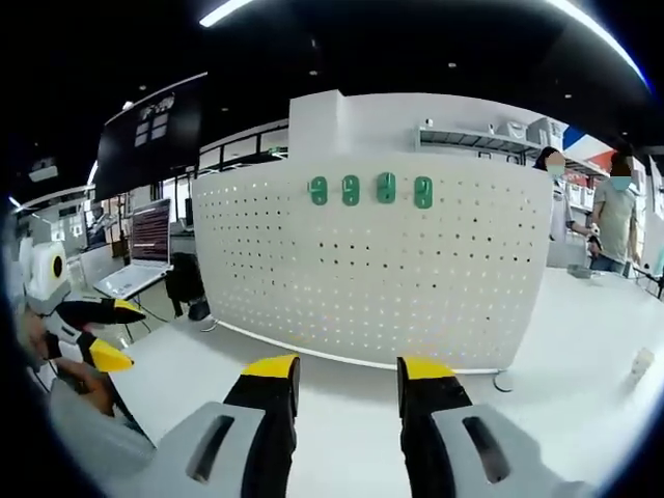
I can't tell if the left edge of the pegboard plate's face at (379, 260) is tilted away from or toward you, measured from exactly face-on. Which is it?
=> away
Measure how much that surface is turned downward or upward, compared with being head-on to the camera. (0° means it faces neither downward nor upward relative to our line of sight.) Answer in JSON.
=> {"direction": "down", "degrees": 16}
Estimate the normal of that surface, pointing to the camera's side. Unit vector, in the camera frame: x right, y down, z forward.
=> [-0.35, 0.23, -0.91]
